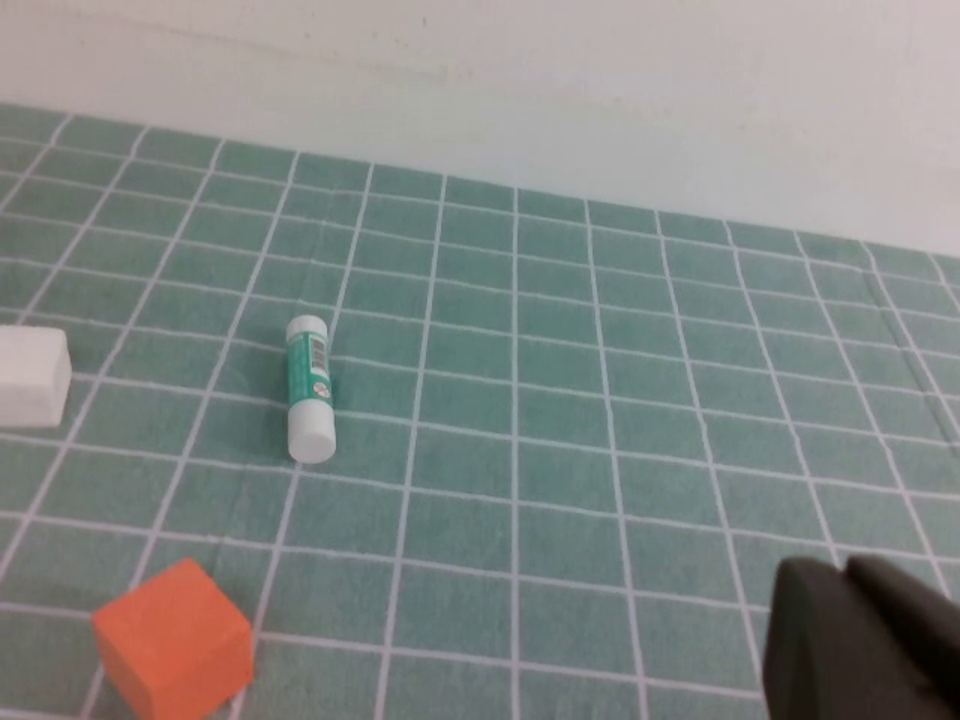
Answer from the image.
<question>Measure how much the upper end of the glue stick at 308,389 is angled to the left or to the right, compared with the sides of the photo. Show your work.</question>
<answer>Ends: upper 304,315; lower 311,463
Result: 3° to the left.</answer>
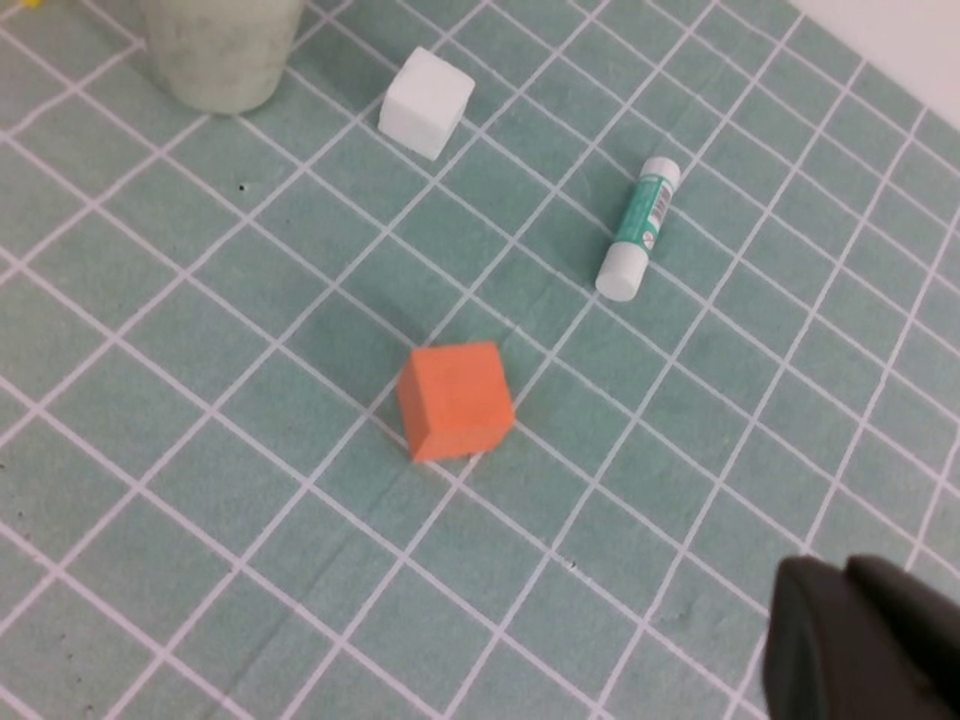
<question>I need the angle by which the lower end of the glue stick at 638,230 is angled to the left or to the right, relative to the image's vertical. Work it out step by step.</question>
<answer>Ends: lower 612,300; upper 666,158
Result: 21° to the left.</answer>
